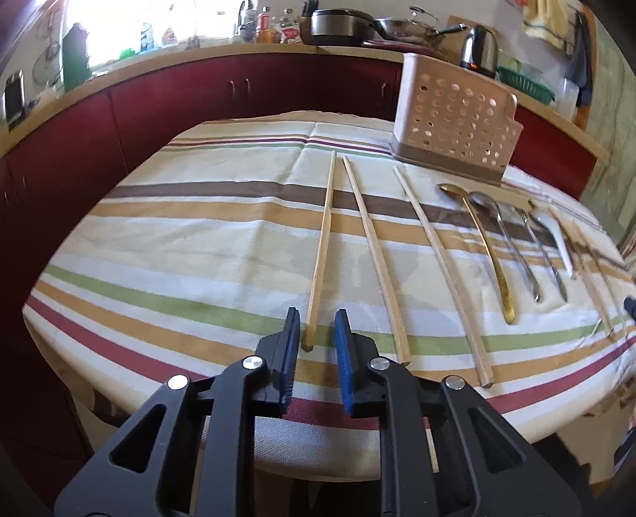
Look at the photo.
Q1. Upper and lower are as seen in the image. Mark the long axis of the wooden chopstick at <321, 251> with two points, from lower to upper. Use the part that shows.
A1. <308, 351> and <335, 150>

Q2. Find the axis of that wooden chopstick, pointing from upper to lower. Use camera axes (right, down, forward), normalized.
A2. x=-0.11, y=0.73, z=-0.67

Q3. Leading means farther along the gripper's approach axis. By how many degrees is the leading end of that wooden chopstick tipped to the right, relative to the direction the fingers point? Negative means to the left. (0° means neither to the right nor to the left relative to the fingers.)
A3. 7

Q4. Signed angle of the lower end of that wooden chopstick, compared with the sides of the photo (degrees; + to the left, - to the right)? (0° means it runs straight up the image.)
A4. 8

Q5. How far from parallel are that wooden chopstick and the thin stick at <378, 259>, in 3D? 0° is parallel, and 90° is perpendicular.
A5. 10 deg

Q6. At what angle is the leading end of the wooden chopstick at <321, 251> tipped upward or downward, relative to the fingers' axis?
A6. up by 32 deg

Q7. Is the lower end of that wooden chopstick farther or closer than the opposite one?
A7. closer

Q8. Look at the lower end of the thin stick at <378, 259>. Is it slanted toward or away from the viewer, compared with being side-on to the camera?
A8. toward

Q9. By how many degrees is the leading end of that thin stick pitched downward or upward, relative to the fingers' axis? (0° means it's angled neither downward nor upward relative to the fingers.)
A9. up by 32 deg

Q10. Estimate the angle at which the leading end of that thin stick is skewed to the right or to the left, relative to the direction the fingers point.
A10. left by 4 deg

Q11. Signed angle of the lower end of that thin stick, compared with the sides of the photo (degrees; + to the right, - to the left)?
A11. 17

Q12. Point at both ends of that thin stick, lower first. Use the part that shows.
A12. <406, 364> and <343, 155>

